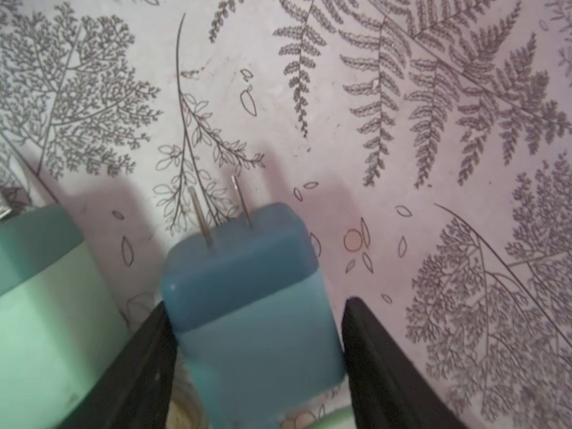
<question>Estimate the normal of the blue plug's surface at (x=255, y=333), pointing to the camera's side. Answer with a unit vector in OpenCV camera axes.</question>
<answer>[0.17, 0.27, -0.95]</answer>
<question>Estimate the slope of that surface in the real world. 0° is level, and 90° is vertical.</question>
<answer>4 degrees.</answer>
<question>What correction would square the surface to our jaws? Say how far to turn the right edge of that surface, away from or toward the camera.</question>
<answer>Turn it 5 degrees toward the camera.</answer>
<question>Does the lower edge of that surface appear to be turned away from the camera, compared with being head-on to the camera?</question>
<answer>Yes.</answer>
